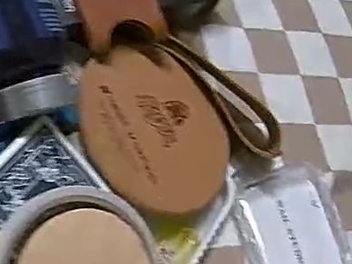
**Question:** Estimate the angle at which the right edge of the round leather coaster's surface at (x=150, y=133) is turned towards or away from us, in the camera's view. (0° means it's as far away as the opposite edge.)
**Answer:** Away by 31°.

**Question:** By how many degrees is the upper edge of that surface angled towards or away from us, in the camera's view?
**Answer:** Away by 26°.

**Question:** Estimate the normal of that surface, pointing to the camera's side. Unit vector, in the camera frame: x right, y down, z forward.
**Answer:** [0.52, -0.39, -0.76]

